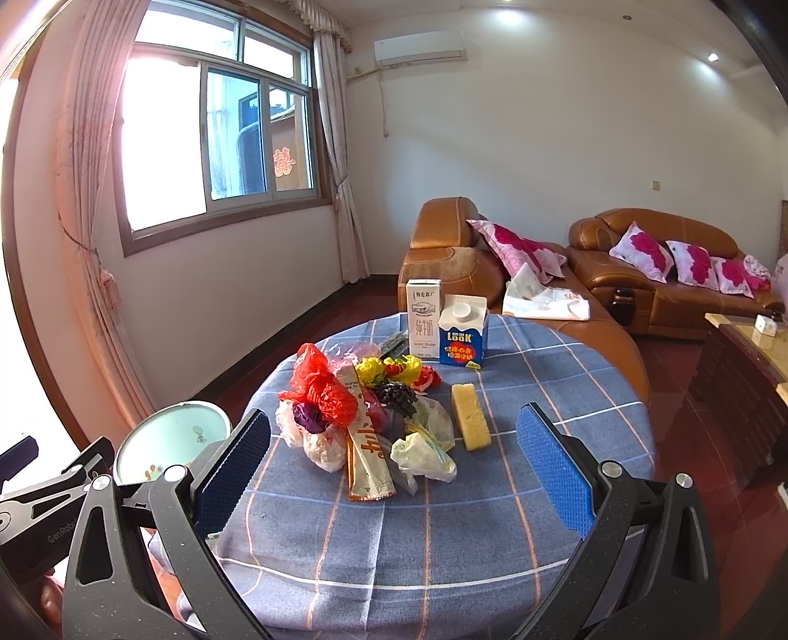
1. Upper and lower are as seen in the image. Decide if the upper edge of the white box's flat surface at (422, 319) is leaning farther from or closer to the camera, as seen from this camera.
Closer to the camera
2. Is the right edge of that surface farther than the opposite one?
No
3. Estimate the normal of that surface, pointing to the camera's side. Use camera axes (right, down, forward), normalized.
x=-0.22, y=0.38, z=-0.90
